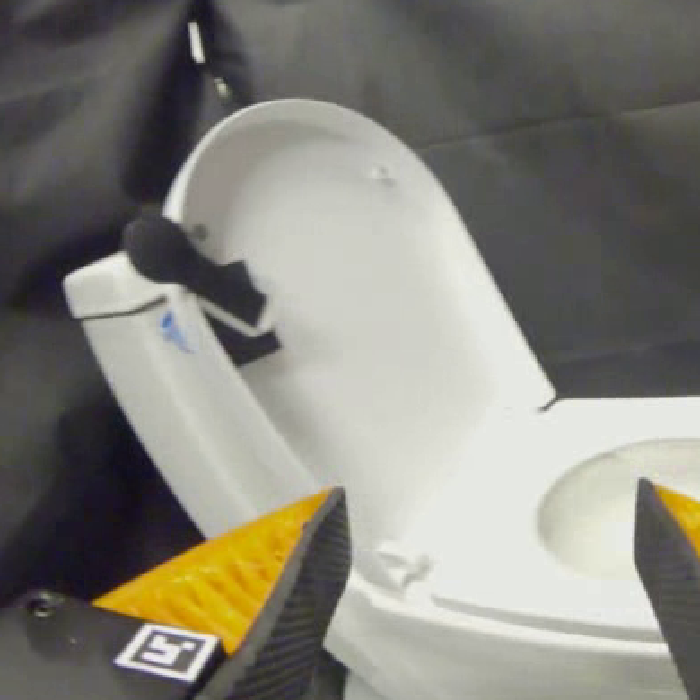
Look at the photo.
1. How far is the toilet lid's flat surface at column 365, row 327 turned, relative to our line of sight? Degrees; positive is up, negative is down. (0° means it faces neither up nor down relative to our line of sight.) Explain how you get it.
Normal (right, down, forward): (0.66, -0.07, -0.74)
Result: 8
